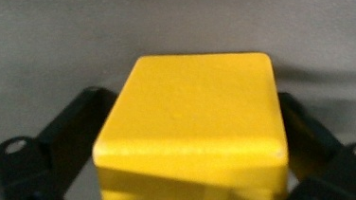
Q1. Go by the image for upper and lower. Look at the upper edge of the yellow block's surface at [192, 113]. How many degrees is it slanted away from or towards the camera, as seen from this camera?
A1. Away from the camera by 52 degrees.

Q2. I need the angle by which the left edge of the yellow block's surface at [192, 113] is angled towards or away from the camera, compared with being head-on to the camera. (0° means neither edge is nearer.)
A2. Away from the camera by 6 degrees.

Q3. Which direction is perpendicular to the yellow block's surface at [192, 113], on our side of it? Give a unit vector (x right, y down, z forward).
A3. x=-0.08, y=-0.81, z=-0.58

